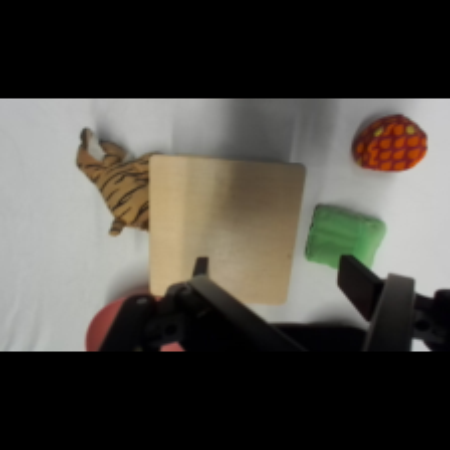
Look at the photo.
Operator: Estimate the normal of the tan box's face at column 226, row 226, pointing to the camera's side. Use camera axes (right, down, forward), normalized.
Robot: [-0.03, 0.21, -0.98]
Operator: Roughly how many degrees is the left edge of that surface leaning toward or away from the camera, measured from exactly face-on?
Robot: 1° away
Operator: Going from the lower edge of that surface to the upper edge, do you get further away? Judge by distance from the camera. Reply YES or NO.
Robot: NO
